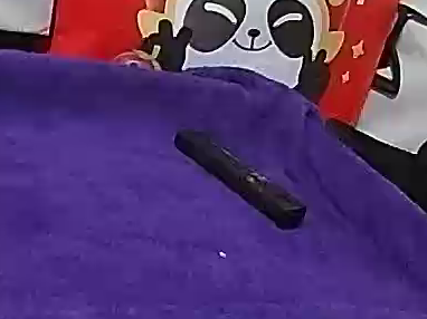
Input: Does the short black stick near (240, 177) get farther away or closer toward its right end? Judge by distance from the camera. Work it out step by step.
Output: Ends: right (301, 225); left (176, 133)
Axis, left to right (right, down, forward): (0.65, 0.45, -0.61)
Result: Closer
